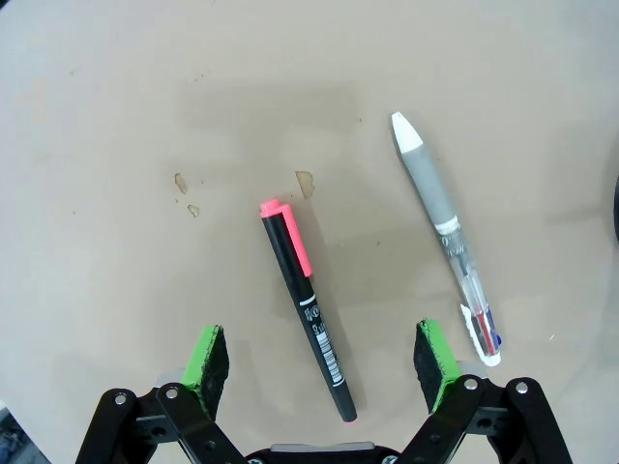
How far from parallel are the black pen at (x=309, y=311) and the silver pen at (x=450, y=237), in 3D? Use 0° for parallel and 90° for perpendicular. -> 11°
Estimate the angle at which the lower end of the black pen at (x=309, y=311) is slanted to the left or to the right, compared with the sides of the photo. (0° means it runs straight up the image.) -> 20° to the right
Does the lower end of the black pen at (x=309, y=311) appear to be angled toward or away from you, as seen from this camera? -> away from me
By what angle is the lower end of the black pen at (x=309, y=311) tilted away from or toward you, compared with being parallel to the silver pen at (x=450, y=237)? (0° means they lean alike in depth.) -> 1° away from me
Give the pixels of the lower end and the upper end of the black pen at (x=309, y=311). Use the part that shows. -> (x=350, y=421) and (x=271, y=200)
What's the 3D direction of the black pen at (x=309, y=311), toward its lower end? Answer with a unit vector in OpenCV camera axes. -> (0.30, 0.93, 0.23)
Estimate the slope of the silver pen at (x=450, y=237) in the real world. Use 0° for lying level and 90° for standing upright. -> 2°
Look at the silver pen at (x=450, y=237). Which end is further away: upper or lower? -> the lower end
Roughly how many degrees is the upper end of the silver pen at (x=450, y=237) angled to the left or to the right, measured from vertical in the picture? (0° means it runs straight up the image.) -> 22° to the left
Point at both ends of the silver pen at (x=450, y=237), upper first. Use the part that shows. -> (x=394, y=113) and (x=494, y=365)
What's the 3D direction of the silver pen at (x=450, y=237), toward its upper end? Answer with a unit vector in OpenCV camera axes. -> (-0.48, -0.85, -0.23)
